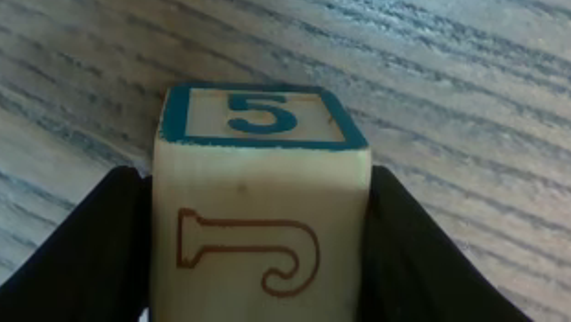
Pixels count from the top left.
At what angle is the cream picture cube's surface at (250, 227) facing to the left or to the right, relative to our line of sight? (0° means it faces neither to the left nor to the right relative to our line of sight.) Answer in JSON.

{"direction": "right", "degrees": 6}

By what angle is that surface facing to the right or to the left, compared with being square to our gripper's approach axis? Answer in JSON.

{"direction": "right", "degrees": 5}

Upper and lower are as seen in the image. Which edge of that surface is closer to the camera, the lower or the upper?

upper

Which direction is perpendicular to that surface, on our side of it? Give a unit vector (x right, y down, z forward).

x=0.15, y=0.27, z=-0.95

